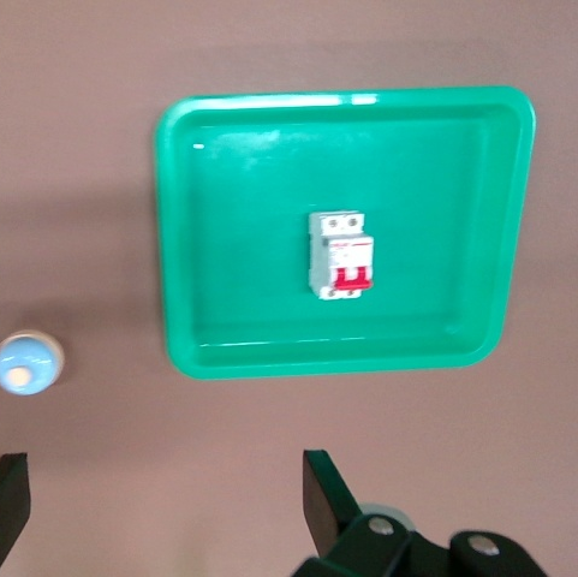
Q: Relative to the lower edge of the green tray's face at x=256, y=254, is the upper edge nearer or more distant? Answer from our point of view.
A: nearer
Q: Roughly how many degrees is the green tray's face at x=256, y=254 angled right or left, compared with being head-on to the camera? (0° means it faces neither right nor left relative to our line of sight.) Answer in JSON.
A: {"direction": "right", "degrees": 9}
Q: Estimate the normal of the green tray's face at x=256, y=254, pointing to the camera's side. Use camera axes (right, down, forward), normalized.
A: (0.21, 0.30, -0.93)
